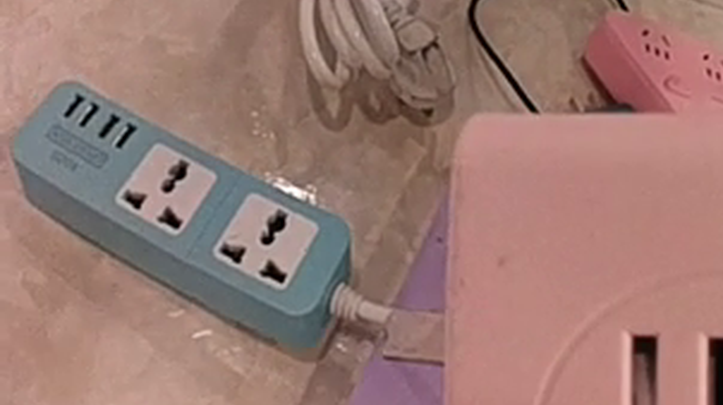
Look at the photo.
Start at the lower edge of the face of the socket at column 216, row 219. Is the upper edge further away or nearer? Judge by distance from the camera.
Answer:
Further away.
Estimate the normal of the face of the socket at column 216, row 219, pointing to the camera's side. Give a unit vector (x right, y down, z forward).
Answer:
x=0.13, y=-0.53, z=-0.84
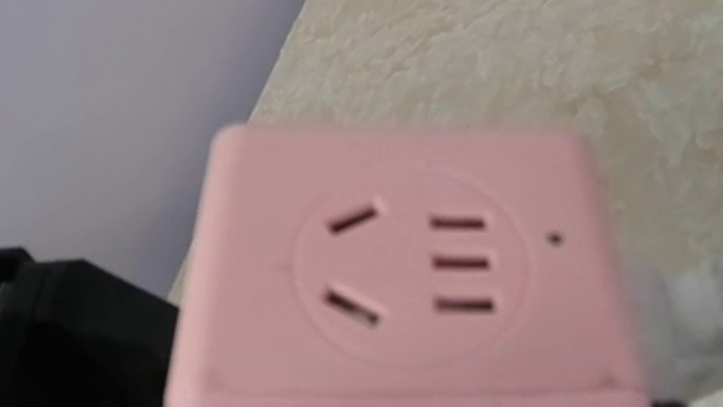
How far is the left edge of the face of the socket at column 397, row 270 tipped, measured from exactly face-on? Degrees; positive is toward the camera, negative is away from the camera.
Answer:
4
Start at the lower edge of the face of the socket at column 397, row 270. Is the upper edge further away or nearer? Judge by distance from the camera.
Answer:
Further away.
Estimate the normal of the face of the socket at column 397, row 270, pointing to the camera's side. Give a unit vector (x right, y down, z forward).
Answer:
x=0.02, y=-0.64, z=-0.77
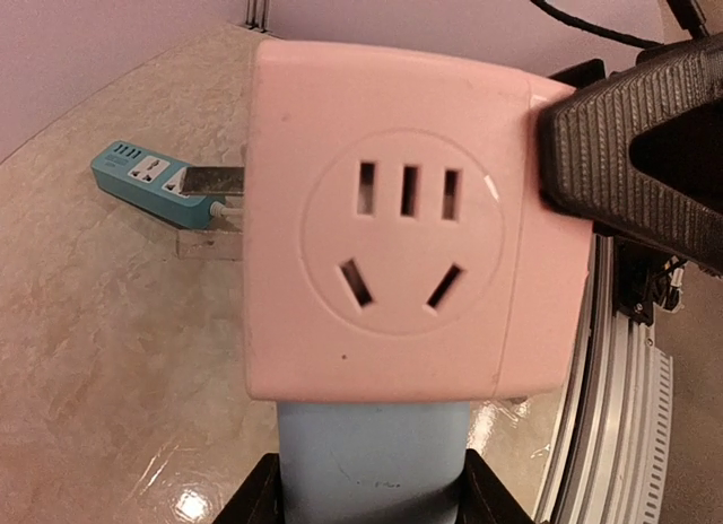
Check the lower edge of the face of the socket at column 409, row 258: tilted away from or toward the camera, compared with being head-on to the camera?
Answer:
Away from the camera.
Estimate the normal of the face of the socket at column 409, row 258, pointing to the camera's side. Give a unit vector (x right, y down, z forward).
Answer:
x=0.07, y=0.17, z=-0.98
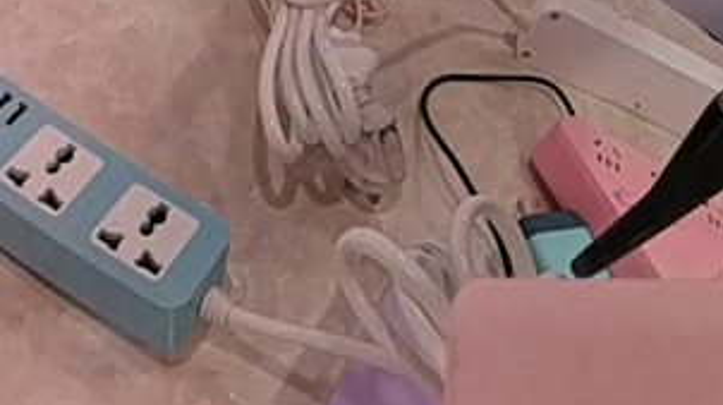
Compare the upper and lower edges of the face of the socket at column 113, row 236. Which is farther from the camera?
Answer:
The upper edge.
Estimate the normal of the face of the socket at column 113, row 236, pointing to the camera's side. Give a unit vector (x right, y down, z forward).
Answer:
x=0.24, y=-0.59, z=-0.77
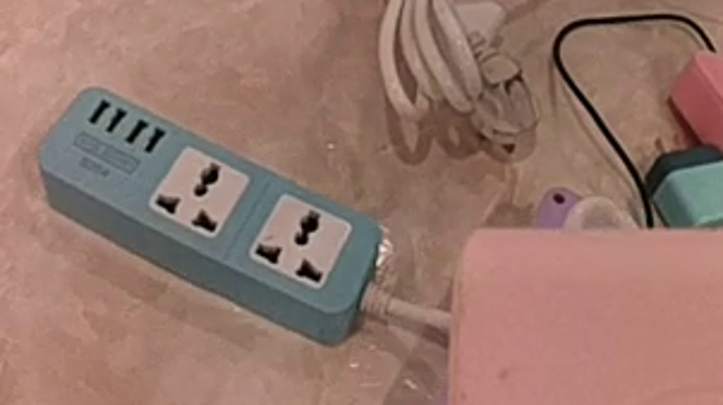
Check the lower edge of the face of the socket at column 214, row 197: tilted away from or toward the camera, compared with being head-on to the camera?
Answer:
Toward the camera.
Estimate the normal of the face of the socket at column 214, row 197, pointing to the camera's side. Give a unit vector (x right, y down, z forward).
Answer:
x=0.10, y=-0.53, z=-0.84
